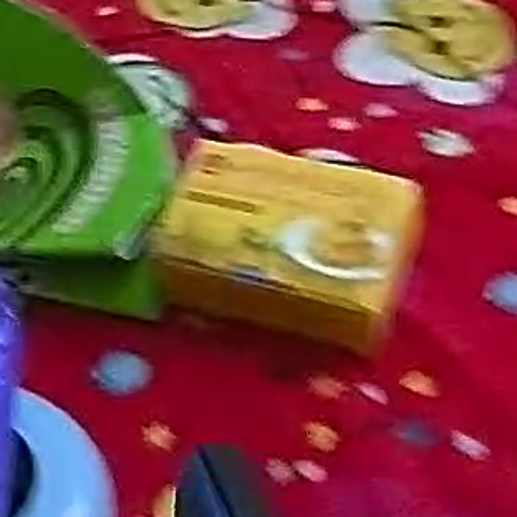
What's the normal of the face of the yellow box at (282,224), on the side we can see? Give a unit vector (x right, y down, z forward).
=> [-0.10, -0.56, -0.82]
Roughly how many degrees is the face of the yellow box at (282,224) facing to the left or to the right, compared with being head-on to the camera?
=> 6° to the left
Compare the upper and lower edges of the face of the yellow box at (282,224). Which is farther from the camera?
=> the upper edge
